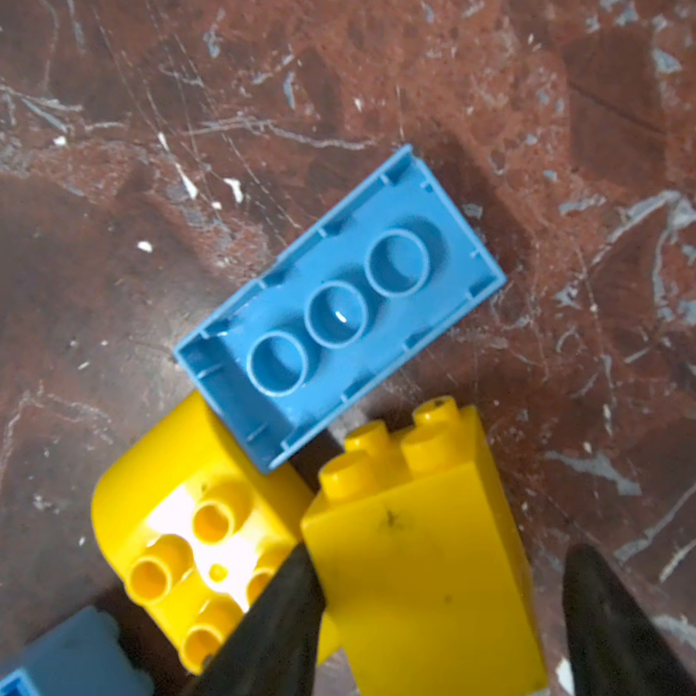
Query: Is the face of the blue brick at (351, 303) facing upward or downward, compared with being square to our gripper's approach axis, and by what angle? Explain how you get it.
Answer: Normal (right, down, forward): (-0.30, 0.18, -0.94)
Fingers: (0.14, -0.55, 0.82)
Result: 23° upward
